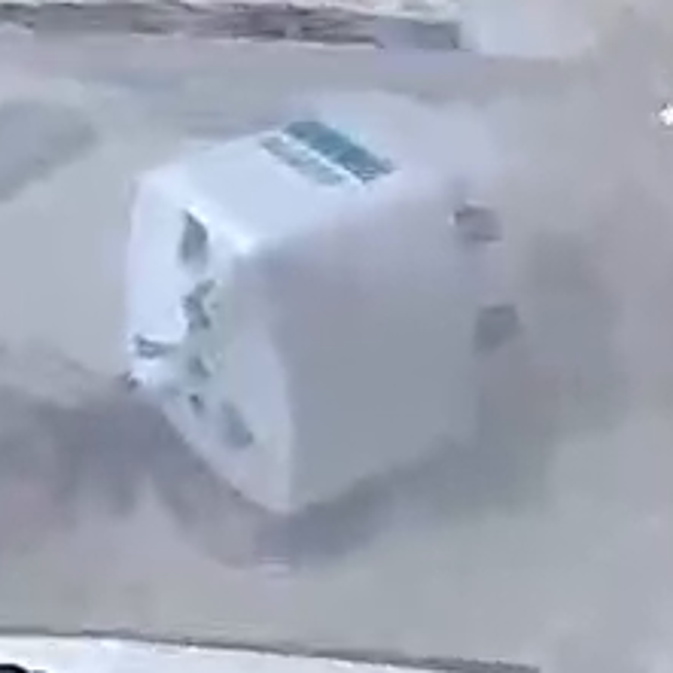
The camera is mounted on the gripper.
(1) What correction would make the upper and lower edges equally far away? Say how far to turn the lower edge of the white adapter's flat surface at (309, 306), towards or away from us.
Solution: Turn it towards us by 35°
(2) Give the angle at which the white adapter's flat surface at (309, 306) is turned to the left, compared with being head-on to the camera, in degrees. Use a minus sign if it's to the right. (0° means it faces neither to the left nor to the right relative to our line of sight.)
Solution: 3
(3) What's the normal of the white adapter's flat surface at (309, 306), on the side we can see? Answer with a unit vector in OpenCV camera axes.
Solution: [-0.04, 0.59, -0.81]
